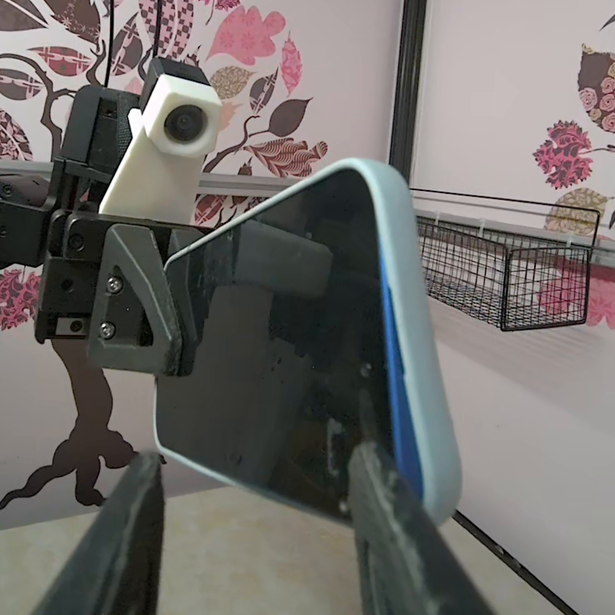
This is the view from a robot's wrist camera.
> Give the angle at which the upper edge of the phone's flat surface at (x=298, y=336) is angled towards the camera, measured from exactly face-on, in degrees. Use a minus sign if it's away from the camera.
3
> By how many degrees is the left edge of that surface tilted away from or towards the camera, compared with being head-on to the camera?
Away from the camera by 58 degrees.
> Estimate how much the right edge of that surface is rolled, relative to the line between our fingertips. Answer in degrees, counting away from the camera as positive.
-62
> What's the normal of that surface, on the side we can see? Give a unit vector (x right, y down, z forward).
x=-0.84, y=0.01, z=-0.54
